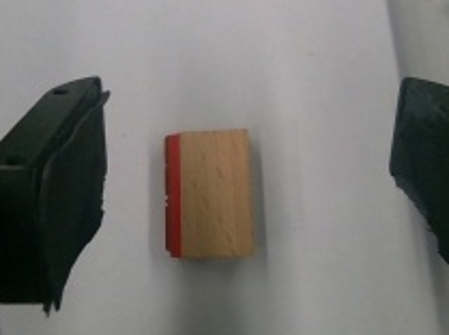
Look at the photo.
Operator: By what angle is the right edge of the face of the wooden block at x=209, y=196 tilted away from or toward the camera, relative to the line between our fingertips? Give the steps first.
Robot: Normal (right, down, forward): [-0.01, -0.06, -1.00]
Line between the fingertips: [1.00, 0.00, 0.04]
Result: Toward by 3°
